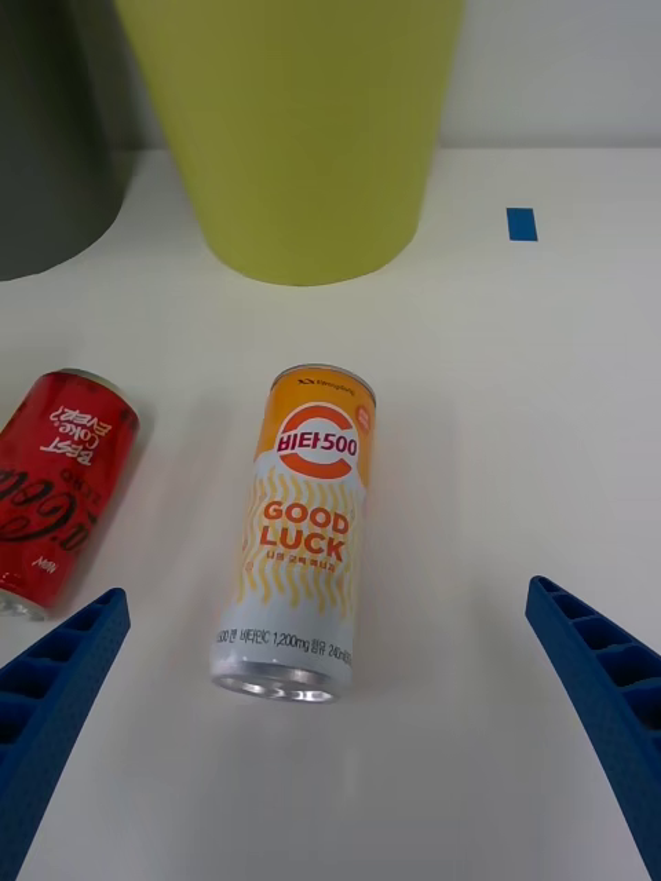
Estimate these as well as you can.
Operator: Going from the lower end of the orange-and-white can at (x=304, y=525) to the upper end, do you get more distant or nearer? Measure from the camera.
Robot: more distant
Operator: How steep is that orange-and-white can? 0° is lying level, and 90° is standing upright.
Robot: 1 degree
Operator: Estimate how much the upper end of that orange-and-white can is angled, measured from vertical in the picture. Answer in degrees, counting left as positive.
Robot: -8
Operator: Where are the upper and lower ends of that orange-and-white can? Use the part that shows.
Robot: (x=328, y=366) and (x=278, y=698)
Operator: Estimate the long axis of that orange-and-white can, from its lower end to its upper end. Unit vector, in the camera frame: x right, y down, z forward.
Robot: [0.11, -0.84, 0.54]
